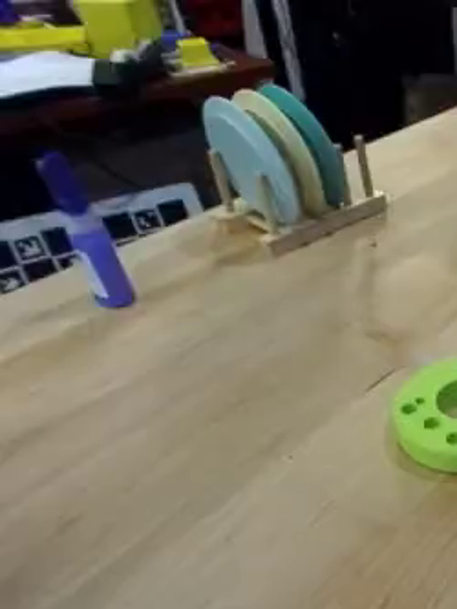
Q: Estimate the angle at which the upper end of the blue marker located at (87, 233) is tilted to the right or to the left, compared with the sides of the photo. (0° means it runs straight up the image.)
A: 25 degrees left
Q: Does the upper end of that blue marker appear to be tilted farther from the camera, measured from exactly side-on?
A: no
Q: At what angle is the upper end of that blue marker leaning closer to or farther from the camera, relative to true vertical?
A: 4 degrees farther
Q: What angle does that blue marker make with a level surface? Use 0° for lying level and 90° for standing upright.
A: 86 degrees
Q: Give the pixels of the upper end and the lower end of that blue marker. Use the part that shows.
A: (49, 153) and (121, 307)
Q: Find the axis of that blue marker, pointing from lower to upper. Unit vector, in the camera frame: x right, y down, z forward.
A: x=-0.27, y=-0.86, z=-0.43
